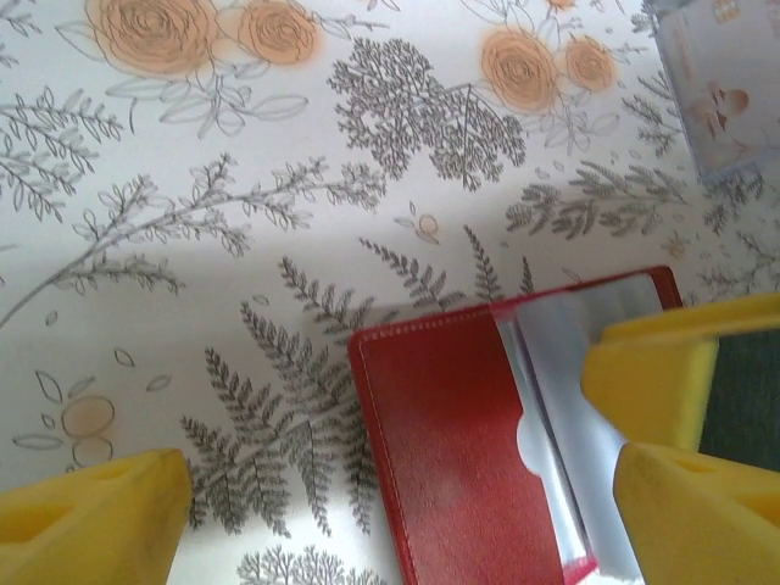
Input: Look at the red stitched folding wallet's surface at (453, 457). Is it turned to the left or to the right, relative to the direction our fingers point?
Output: to the right
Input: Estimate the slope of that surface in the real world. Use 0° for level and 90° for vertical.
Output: 1 degree
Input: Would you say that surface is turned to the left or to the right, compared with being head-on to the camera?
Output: to the right
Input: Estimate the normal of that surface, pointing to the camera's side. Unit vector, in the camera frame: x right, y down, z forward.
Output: (0.33, -0.17, -0.93)
